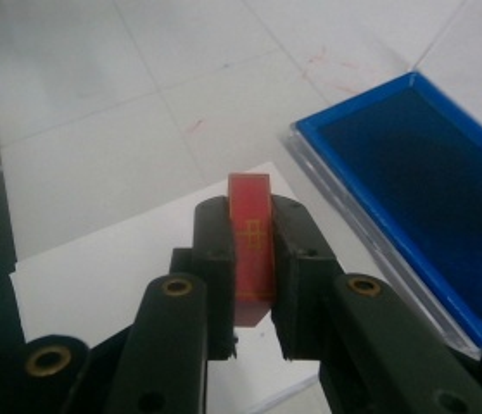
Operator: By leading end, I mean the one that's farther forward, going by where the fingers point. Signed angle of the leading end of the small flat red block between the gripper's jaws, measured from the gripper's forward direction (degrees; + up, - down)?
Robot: 45
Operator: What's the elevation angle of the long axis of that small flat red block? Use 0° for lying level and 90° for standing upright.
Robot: 2°
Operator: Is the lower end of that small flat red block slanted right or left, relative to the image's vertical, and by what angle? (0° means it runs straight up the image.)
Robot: 2° right
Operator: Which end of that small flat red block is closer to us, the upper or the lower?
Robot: Lower
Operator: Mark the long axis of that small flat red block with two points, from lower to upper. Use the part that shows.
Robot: (x=256, y=327) and (x=251, y=172)
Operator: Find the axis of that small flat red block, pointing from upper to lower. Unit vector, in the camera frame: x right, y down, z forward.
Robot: [0.01, 0.89, -0.46]
